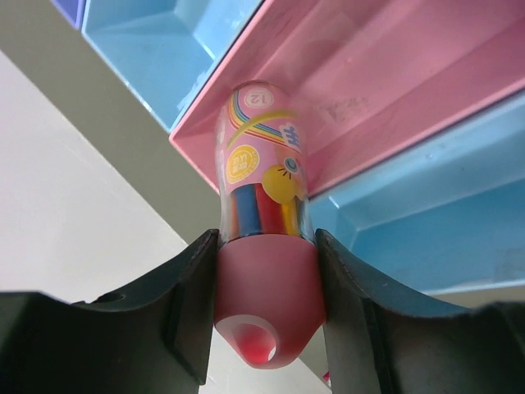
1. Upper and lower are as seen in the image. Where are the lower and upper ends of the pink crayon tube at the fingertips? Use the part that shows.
<276, 367> and <252, 82>
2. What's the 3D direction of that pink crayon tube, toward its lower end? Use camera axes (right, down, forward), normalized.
(0.07, 0.85, -0.52)
